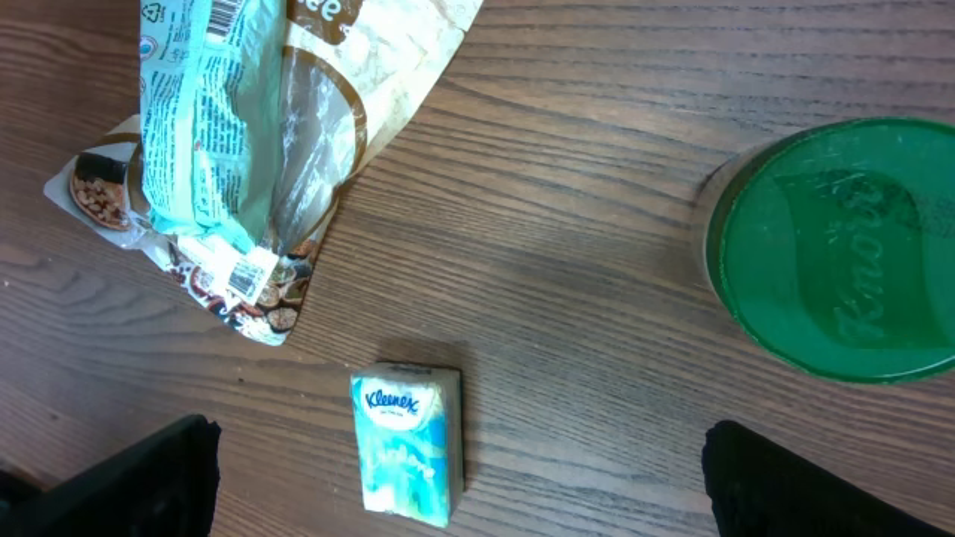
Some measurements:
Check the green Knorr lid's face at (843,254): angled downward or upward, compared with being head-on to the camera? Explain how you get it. Normal (right, down, forward): (-0.33, 0.16, -0.93)
Result: Downward
